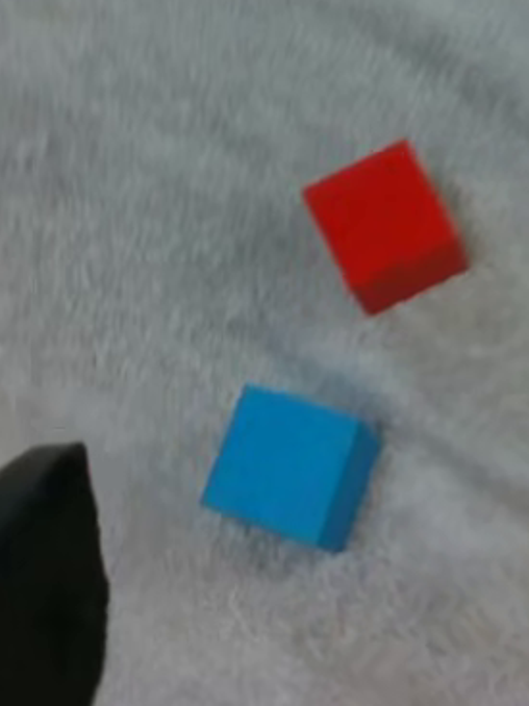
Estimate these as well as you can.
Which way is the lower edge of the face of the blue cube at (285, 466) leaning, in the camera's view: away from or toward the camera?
toward
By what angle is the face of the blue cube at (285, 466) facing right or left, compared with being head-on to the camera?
11 deg left
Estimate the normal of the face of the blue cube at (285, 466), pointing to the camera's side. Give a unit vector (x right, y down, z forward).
(-0.21, -0.27, -0.94)
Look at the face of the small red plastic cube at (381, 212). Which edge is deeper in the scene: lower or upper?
upper
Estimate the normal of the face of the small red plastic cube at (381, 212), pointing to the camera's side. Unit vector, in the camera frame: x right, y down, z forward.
(-0.19, -0.19, -0.96)
